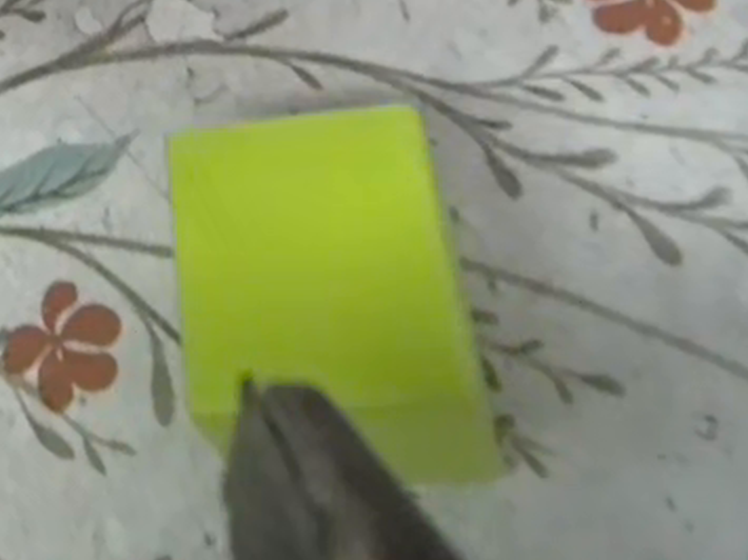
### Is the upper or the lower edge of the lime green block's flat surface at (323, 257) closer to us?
lower

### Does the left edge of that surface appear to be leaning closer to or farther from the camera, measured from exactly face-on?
farther

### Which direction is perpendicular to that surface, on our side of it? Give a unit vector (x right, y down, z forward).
x=-0.11, y=-0.31, z=-0.94

